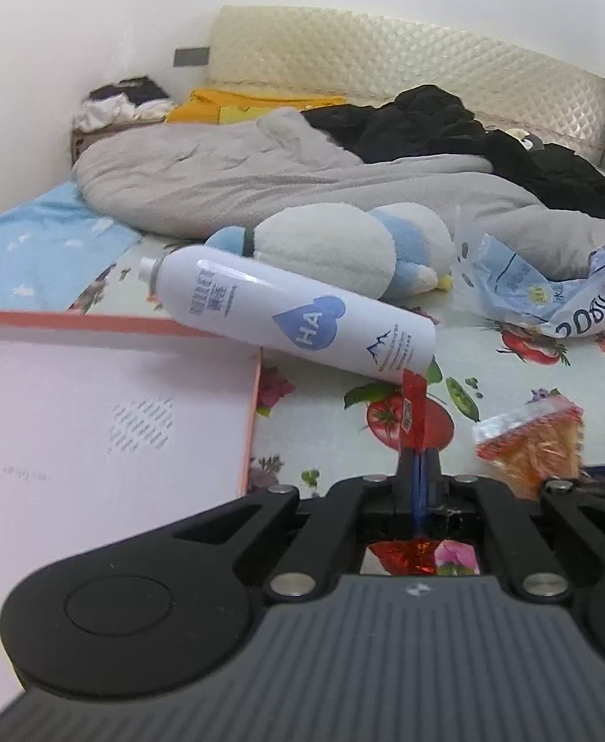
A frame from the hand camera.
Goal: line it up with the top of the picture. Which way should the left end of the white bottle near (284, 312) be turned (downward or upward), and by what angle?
turn it down by 17 degrees
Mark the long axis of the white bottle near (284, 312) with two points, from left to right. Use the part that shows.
(139, 267) and (432, 359)
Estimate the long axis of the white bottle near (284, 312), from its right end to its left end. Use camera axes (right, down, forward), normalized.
[-0.96, -0.27, -0.12]
